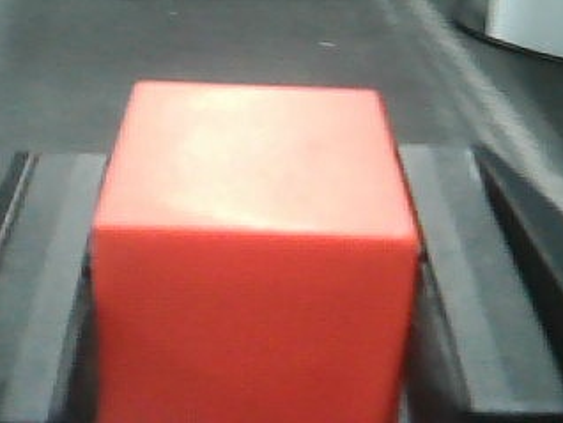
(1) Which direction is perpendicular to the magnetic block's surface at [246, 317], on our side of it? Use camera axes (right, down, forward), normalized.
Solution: (0.03, 0.54, -0.84)
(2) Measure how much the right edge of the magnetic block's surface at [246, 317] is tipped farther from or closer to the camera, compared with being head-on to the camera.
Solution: 0 degrees
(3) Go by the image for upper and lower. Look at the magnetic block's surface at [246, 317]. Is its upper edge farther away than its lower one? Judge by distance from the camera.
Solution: no
